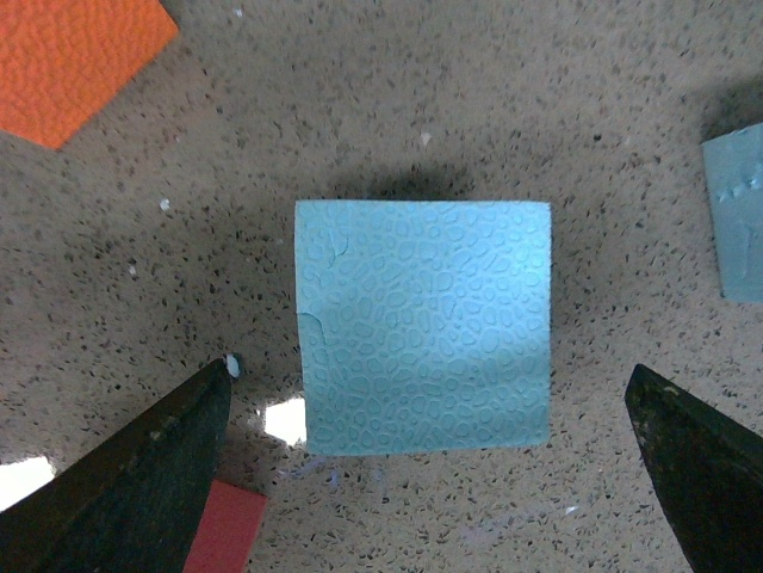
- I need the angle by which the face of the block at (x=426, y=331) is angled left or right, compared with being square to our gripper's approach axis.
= 4° right
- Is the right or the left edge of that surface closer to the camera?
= left
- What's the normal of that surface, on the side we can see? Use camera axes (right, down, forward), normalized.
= [0.08, 0.01, -1.00]
